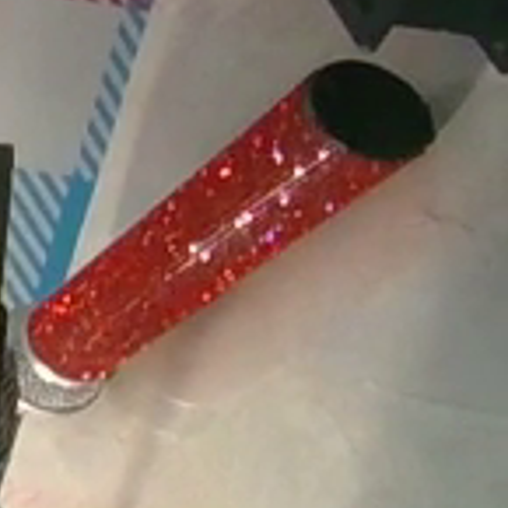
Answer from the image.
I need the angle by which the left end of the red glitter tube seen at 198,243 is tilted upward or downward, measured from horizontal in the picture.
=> down by 39°
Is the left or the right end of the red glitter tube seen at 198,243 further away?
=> left
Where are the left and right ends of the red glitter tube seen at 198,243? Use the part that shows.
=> 18,389 and 402,77
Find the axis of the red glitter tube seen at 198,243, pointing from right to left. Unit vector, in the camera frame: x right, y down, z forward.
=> (-0.52, 0.45, 0.73)
